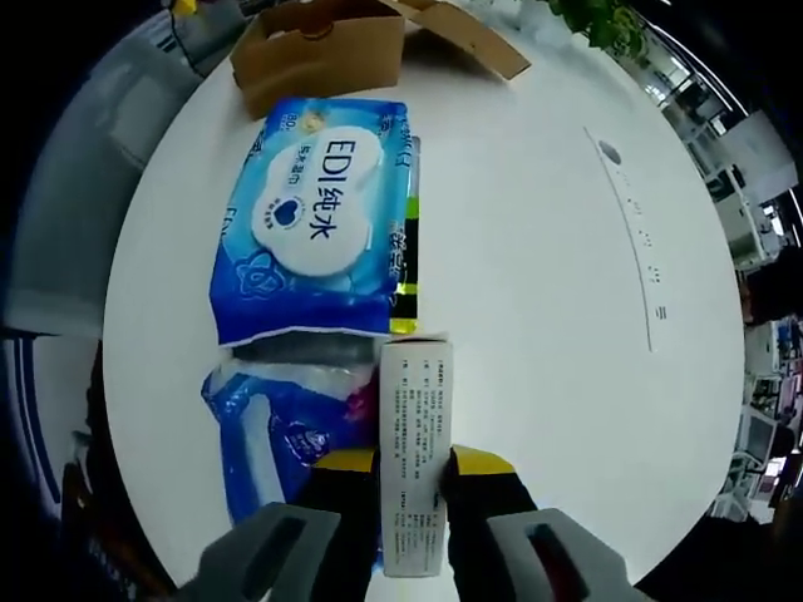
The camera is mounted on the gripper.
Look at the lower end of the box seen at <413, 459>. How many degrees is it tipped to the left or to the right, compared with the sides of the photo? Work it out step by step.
Ends: lower <413, 577>; upper <413, 338>
Result: 0°.

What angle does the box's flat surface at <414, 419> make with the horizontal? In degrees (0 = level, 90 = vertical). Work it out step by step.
Normal (right, down, forward): (-0.02, -0.33, -0.94)
Up: (0.07, -0.21, -0.97)
Result: 9°.

